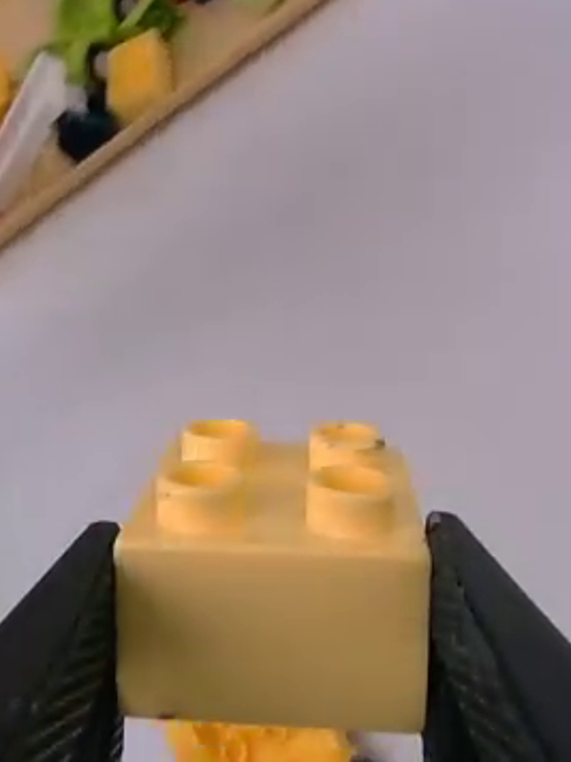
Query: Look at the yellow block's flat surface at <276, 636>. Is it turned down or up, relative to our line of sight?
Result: Down.
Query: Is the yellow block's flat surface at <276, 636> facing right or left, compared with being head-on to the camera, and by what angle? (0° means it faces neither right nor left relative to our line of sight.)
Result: 5° left.
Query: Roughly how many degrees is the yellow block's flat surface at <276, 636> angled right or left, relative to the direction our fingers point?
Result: 5° left.
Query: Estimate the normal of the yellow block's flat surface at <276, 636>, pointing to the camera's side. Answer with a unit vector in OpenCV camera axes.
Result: (-0.07, 0.30, -0.95)
